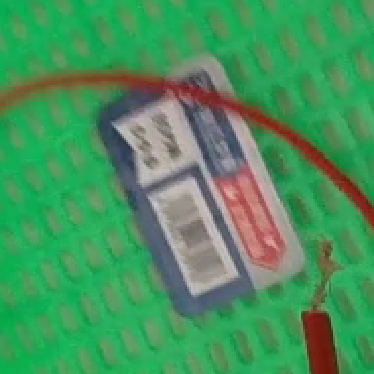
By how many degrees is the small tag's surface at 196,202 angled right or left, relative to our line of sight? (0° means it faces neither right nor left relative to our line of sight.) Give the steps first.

Normal (right, down, forward): [-0.38, 0.06, -0.92]
Result: Left by 22°.

